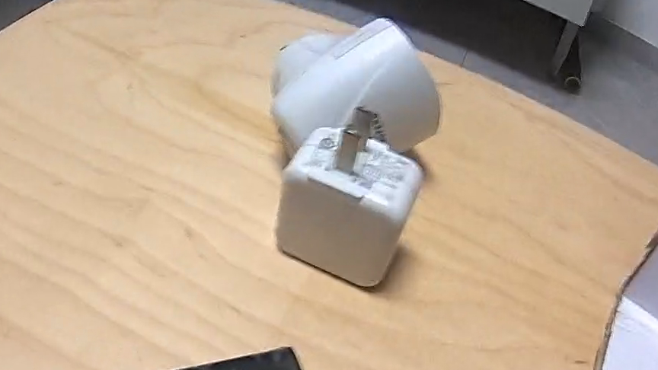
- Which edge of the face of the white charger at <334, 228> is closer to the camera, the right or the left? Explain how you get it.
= Normal (right, down, forward): [-0.34, 0.57, -0.75]
Result: The right edge.
